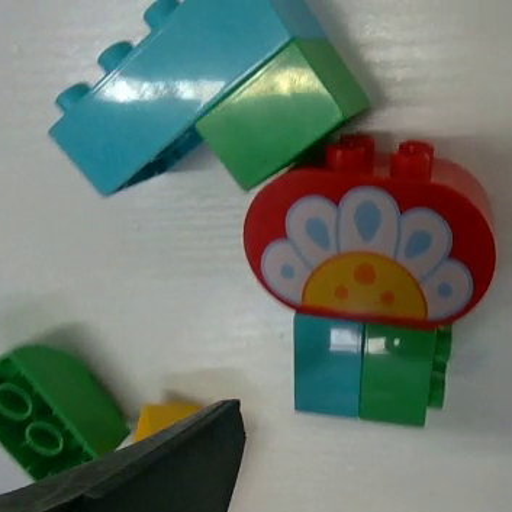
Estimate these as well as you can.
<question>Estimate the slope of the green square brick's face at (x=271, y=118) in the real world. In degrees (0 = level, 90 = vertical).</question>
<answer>2 deg</answer>
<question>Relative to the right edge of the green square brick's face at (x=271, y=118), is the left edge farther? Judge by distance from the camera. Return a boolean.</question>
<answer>true</answer>
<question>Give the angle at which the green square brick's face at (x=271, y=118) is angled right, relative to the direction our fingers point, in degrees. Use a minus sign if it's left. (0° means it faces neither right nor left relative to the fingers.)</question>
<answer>-4</answer>
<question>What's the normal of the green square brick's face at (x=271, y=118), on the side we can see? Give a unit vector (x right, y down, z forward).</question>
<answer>x=-0.32, y=0.32, z=-0.89</answer>
